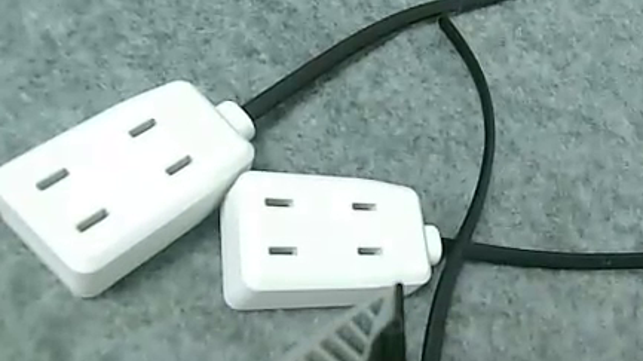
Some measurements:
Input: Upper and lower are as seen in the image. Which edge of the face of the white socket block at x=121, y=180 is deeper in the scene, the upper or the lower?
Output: the upper edge
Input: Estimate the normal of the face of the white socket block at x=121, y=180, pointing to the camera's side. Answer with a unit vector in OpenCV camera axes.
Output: x=0.27, y=-0.42, z=-0.87
